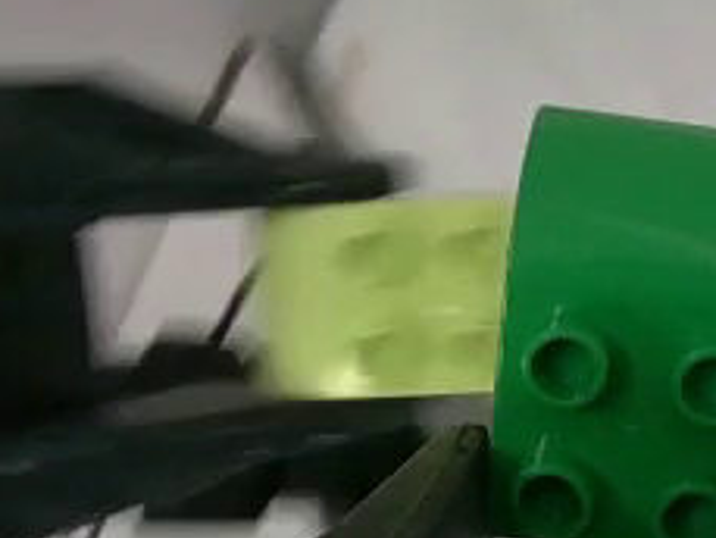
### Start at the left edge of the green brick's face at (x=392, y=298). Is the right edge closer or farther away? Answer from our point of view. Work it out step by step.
Normal (right, down, forward): x=-0.22, y=0.16, z=-0.96
Result: Closer.

